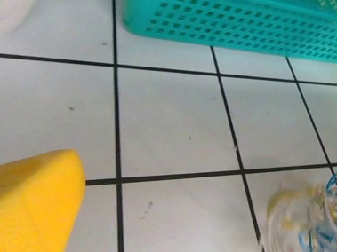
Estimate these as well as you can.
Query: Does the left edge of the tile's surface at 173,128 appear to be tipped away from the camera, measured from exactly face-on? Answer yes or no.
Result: no
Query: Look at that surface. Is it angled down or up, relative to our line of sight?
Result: up
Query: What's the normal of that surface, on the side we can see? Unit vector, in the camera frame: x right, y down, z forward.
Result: (0.30, -0.47, -0.83)
